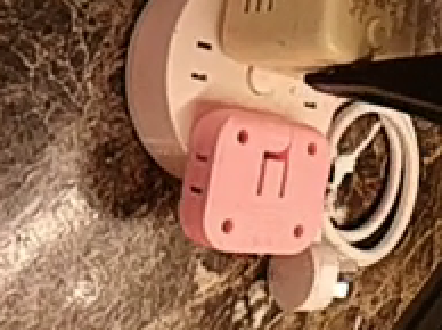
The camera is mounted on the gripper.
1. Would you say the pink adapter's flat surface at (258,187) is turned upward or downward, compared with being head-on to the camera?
Down.
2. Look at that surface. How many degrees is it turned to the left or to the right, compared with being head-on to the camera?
Right by 45 deg.
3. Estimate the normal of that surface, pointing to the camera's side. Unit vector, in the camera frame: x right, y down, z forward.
(0.66, 0.12, -0.74)
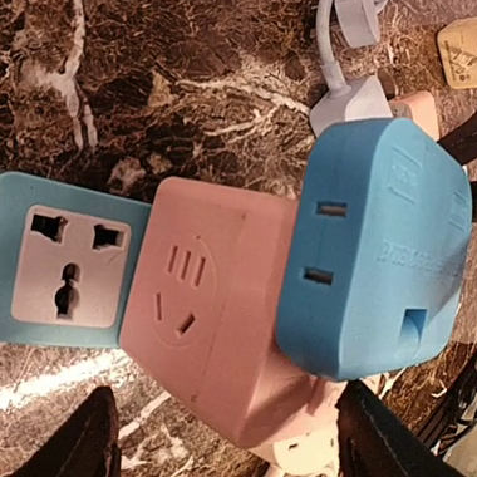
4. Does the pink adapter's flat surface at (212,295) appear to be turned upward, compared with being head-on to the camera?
Yes.
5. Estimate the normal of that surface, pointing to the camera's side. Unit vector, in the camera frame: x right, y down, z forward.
(-0.71, -0.18, -0.69)
